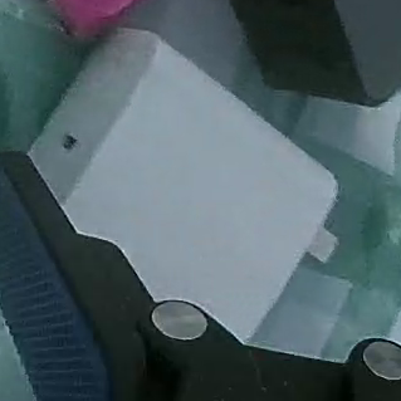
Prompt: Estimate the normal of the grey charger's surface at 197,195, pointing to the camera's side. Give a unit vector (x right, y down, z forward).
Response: [0.50, 0.25, -0.83]

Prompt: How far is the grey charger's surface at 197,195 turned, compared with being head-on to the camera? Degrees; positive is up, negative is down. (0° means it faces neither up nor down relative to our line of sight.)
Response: -17

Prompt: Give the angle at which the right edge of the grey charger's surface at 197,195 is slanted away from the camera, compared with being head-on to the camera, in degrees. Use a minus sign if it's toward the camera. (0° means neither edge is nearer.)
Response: 31

